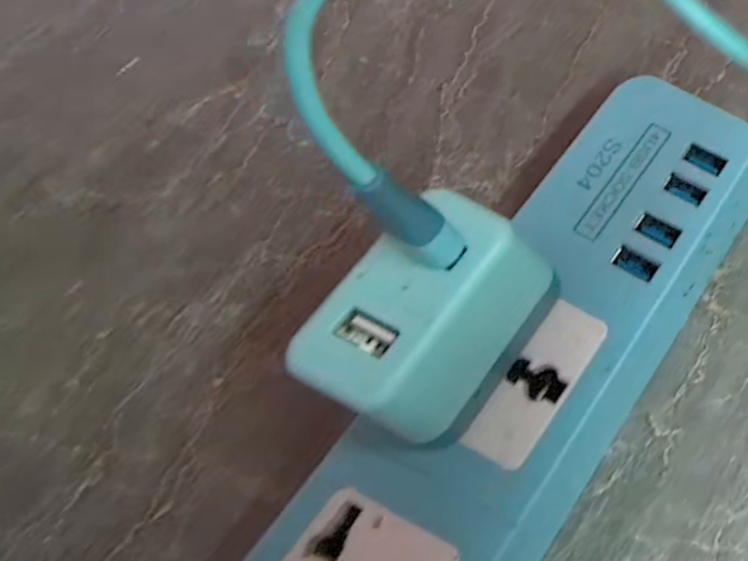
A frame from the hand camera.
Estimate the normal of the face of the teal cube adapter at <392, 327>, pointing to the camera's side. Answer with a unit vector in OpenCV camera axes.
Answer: [-0.37, -0.25, -0.89]
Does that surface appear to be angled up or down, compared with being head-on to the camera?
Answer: up
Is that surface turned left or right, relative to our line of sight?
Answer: left
